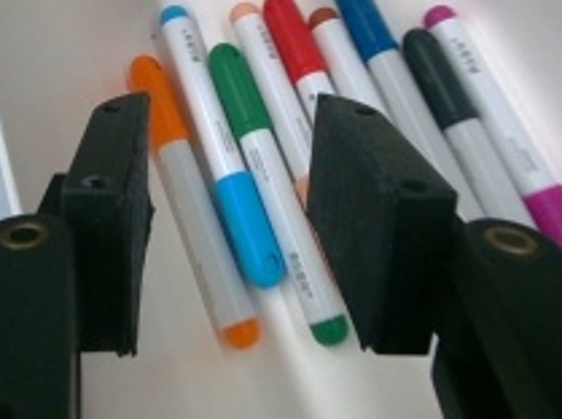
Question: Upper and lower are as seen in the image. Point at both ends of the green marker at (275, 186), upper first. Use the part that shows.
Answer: (219, 45) and (336, 343)

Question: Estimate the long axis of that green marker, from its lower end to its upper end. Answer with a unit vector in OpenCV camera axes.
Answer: [-0.35, -0.93, 0.15]

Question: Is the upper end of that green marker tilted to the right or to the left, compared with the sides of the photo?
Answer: left

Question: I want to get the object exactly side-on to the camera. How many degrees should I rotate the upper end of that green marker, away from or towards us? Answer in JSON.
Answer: {"turn": "towards", "degrees": 11}

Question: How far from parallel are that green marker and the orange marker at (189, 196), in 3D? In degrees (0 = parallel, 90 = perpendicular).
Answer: 1 degree

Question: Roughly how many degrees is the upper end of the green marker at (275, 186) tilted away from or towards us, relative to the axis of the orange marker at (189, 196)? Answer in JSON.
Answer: {"direction": "none", "degrees": 0}

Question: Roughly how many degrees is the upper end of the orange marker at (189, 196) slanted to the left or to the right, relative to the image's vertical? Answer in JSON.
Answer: {"direction": "left", "degrees": 18}

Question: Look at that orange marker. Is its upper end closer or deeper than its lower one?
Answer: deeper

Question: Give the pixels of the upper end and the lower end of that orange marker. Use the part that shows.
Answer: (144, 55) and (239, 349)

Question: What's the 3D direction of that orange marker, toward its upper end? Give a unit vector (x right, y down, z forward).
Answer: [-0.34, -0.93, 0.14]

